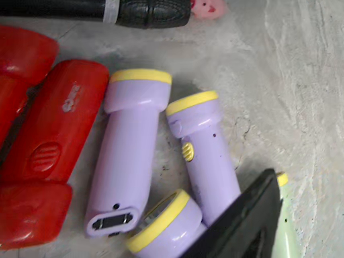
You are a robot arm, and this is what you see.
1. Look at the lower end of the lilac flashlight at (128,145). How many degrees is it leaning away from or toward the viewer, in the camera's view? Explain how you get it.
Ends: lower (111,235); upper (142,68)
Axis, upper to lower (right, down, forward): x=-0.03, y=0.99, z=-0.12
Result: toward the viewer by 5 degrees
